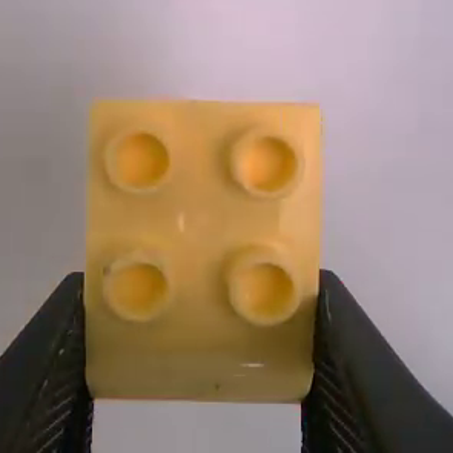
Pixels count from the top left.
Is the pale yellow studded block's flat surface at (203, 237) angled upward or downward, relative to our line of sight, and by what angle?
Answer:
13° downward.
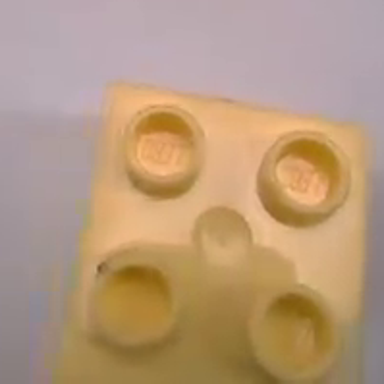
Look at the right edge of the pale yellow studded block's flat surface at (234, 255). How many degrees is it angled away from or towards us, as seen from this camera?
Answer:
8° away from us.
